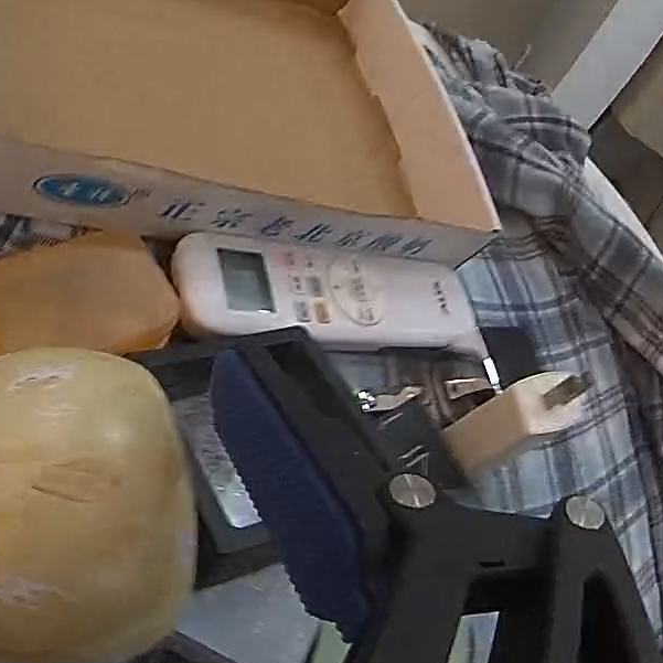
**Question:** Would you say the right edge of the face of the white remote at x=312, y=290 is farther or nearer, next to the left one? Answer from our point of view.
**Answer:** Farther

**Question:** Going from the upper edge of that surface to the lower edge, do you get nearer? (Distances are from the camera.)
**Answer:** Yes

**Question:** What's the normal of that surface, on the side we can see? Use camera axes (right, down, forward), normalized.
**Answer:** [0.58, -0.44, -0.68]

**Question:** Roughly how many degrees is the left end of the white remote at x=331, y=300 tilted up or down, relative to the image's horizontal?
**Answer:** Up by 8 degrees

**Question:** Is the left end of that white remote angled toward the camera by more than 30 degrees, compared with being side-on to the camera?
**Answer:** Yes

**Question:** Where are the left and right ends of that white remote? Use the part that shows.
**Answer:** x=168, y=274 and x=492, y=321

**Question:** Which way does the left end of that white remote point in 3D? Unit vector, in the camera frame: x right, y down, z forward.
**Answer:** [-0.79, -0.11, -0.61]

